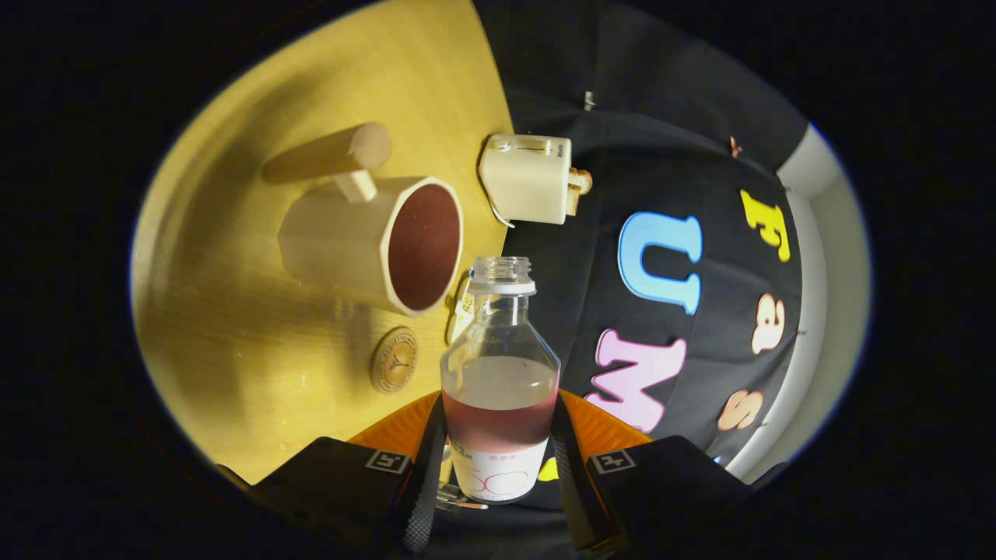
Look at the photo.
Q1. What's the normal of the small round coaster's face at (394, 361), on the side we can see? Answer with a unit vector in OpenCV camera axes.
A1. x=0.95, y=0.00, z=-0.30

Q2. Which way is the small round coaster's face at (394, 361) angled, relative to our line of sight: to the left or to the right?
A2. to the right

